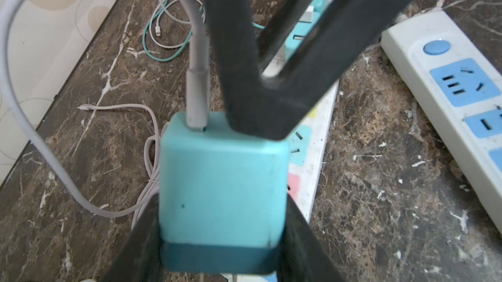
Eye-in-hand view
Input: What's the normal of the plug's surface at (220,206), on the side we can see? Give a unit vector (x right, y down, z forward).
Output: [0.09, 0.42, -0.90]
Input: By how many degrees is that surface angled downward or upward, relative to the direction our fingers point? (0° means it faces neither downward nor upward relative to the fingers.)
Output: up by 17 deg
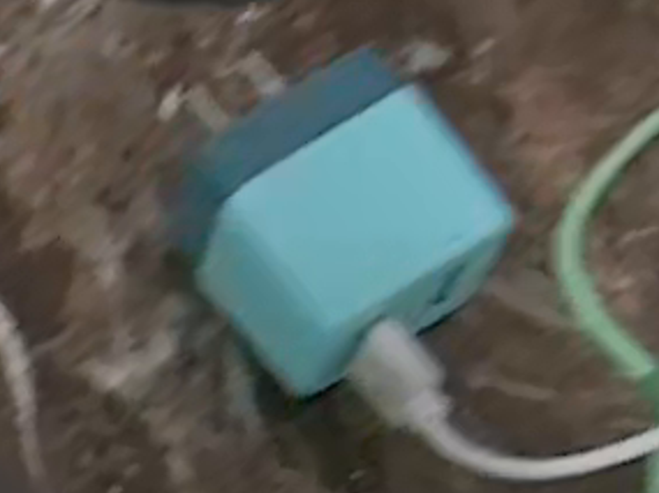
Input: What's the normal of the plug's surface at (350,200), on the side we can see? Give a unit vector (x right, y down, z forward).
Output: [0.22, -0.55, -0.80]
